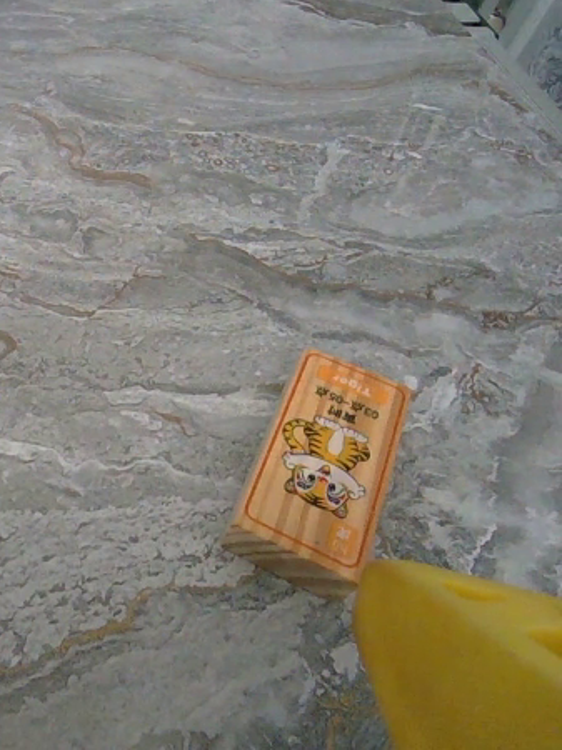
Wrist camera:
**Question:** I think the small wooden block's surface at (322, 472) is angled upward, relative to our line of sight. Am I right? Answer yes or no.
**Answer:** yes

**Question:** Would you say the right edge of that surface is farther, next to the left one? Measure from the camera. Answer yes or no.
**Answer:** yes

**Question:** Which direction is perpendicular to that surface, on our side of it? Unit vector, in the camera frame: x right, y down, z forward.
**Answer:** x=0.30, y=-0.59, z=-0.75

